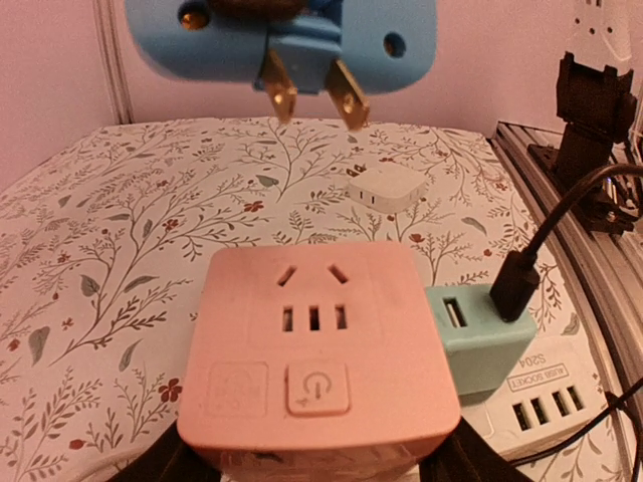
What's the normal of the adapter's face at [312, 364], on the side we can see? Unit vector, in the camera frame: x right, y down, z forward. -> x=-0.01, y=-0.74, z=-0.67
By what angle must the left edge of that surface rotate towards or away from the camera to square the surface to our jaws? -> Turn it towards the camera by 1°
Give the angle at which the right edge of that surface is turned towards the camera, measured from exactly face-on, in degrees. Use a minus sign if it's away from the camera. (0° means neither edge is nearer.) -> 2
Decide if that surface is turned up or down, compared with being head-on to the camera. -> Up
